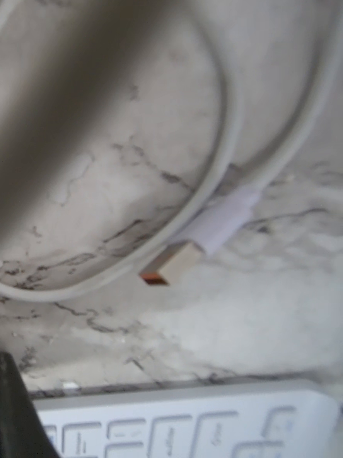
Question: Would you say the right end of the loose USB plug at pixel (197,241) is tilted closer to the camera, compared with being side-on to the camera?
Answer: Nope

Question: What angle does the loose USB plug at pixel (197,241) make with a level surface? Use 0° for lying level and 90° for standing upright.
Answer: 4 deg

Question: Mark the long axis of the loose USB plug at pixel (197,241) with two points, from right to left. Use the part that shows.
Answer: (254,188) and (149,286)

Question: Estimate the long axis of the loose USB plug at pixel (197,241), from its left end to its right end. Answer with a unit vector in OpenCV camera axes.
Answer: x=0.64, y=-0.72, z=0.27

